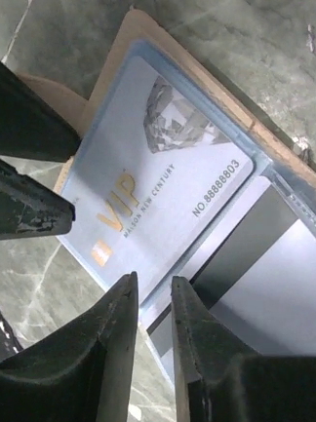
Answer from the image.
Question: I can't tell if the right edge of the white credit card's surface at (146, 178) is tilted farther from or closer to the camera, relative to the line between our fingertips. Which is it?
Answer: closer

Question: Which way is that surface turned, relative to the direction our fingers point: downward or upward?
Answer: up

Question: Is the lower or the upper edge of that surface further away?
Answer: lower

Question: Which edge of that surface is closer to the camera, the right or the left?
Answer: right

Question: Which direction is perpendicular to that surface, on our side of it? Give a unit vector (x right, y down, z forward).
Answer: x=-0.57, y=0.29, z=-0.77

